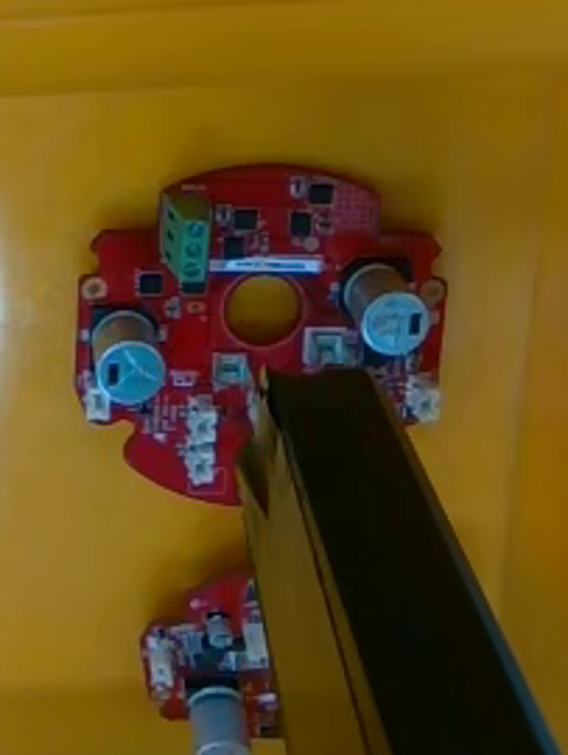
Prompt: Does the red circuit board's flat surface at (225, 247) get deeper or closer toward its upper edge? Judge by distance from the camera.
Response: closer

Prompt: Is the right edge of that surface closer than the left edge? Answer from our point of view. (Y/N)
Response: N

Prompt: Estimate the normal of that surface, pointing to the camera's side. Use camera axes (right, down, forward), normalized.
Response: x=0.22, y=0.52, z=-0.82

